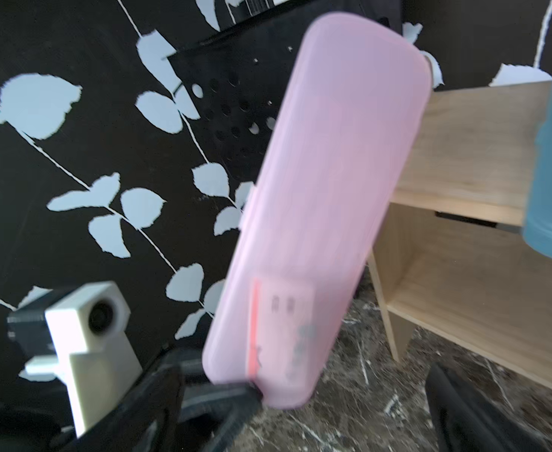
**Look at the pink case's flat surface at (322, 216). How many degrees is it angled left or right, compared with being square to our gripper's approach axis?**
6 deg right.

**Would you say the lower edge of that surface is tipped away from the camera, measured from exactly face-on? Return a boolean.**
True

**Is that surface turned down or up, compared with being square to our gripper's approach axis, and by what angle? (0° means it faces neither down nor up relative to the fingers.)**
10 deg up.

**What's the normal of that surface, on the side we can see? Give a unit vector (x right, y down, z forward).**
[0.00, 0.27, -0.96]

